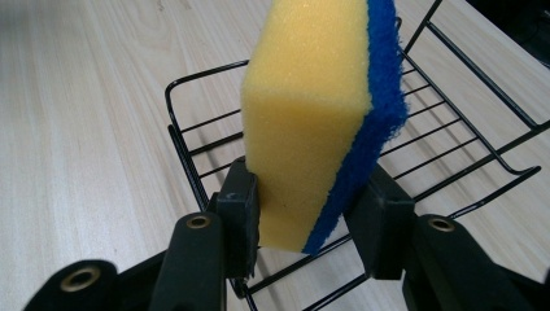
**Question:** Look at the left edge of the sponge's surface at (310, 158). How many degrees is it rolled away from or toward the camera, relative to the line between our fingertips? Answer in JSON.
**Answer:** {"direction": "away", "degrees": 12}

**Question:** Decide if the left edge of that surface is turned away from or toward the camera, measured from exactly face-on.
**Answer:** Away

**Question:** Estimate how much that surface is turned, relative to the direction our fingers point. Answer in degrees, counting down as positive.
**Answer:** 31

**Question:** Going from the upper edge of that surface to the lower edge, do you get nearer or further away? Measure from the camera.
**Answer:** Further away

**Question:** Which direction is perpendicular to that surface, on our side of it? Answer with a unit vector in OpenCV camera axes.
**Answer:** (-0.20, 0.74, -0.65)

